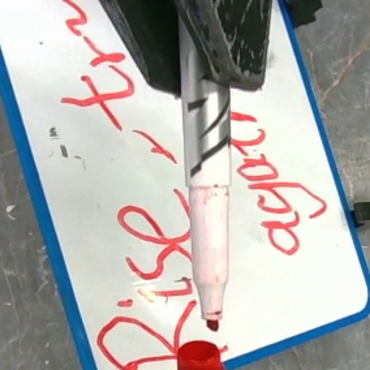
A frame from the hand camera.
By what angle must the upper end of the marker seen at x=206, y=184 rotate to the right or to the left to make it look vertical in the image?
Turn it right by 2°

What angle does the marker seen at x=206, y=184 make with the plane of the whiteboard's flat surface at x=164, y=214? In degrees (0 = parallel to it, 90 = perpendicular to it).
22°

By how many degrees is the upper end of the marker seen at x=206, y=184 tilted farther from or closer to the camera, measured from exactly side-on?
Closer by 3°

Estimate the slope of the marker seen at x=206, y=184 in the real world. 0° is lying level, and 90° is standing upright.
14°

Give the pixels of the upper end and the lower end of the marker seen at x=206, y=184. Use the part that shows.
x=200, y=21 and x=212, y=330

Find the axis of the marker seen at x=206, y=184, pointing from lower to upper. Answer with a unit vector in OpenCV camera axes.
(-0.05, -1.00, -0.05)

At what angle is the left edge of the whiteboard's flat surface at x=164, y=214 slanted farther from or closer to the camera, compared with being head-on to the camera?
Closer by 29°

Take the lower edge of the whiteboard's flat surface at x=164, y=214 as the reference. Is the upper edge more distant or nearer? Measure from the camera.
More distant

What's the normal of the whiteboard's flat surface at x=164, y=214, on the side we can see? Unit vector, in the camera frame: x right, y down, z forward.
(0.49, -0.36, -0.79)

